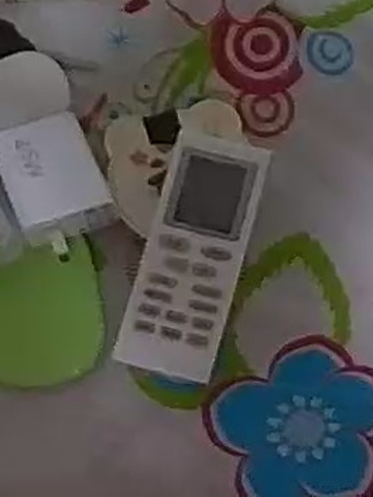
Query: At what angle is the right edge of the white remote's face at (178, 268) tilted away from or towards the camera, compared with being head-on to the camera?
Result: towards by 4°
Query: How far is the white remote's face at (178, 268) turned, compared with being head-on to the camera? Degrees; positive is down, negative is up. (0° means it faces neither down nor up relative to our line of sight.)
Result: 1
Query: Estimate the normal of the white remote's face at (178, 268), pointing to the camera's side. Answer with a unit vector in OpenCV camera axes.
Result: x=-0.06, y=-0.01, z=-1.00
